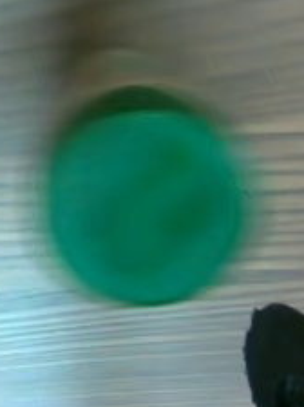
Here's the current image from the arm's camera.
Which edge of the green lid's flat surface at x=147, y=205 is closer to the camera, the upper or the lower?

upper

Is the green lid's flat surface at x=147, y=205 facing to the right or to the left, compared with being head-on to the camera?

right

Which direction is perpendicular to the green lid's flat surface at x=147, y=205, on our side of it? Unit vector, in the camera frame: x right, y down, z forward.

(0.20, 0.38, -0.90)

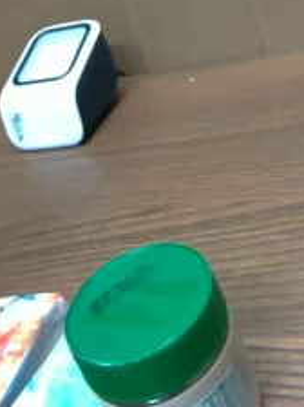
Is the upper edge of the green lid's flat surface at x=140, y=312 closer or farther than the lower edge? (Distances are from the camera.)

farther

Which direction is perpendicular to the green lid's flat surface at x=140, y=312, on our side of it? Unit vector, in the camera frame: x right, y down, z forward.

(-0.33, -0.77, -0.54)

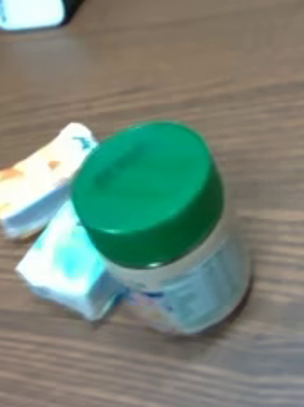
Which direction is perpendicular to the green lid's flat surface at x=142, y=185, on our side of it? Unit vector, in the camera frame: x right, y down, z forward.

(-0.31, -0.64, -0.70)

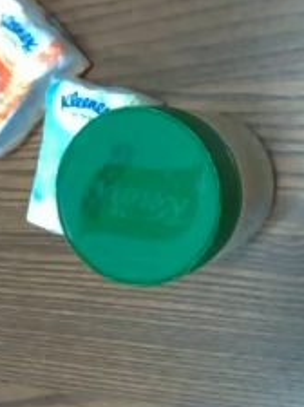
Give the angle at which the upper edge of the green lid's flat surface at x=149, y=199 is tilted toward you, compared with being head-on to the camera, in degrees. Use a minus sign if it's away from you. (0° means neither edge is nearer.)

6

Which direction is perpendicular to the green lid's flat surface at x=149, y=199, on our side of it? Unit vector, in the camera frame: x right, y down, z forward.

(-0.41, 0.10, -0.91)

